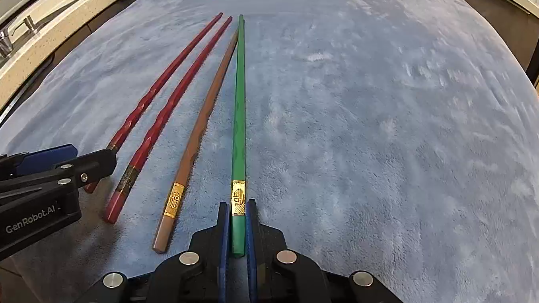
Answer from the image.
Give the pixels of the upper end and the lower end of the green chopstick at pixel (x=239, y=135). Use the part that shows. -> (x=241, y=14) and (x=237, y=257)
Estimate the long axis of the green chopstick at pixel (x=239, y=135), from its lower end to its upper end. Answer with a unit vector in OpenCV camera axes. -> x=-0.06, y=-0.82, z=0.58
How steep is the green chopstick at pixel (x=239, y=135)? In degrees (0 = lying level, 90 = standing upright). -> 1 degree.
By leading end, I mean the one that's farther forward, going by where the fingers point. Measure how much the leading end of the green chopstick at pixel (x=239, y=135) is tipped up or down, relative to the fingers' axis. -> 39 degrees up.
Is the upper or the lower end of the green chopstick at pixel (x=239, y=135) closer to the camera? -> Lower.
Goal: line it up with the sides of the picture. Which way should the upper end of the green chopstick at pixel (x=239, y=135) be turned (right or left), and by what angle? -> Turn it 1 degree left.
